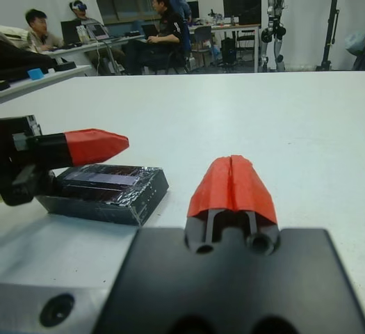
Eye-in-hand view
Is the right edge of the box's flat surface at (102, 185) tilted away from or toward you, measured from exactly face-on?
toward
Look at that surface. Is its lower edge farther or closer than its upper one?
closer
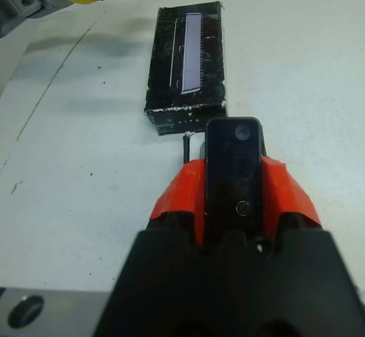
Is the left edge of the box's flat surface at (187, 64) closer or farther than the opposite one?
farther
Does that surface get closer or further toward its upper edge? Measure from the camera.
further
